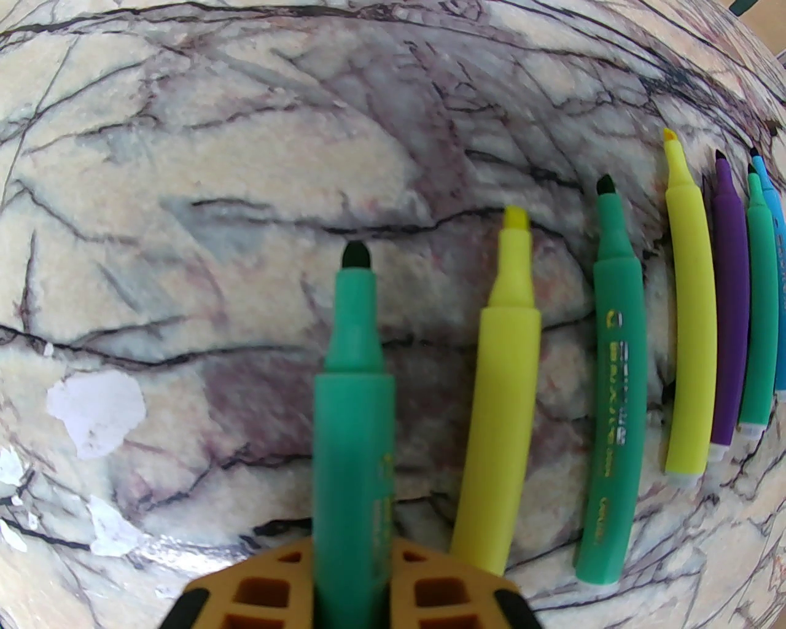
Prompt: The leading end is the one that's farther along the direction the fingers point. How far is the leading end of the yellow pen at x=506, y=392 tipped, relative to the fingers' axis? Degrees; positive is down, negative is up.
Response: -55

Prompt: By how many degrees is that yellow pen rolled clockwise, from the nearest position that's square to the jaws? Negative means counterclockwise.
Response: 8

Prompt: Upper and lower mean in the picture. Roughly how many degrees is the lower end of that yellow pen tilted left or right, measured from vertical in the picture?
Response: 6° left

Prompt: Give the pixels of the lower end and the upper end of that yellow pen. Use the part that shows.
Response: x=474, y=573 and x=513, y=206

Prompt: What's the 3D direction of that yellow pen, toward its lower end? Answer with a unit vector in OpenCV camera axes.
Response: x=-0.10, y=0.98, z=-0.15

